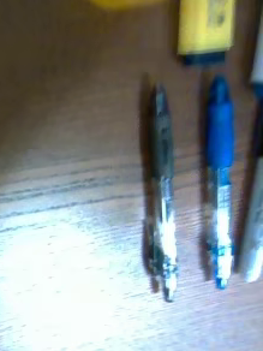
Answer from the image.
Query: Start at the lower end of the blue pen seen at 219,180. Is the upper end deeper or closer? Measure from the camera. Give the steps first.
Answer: Ends: upper 218,76; lower 220,288
Axis, lower to upper (right, down, forward): (-0.03, -0.92, -0.40)
Result: closer
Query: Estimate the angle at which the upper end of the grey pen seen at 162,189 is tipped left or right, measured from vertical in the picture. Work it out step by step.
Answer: Ends: upper 160,85; lower 163,299
Result: left by 1 deg
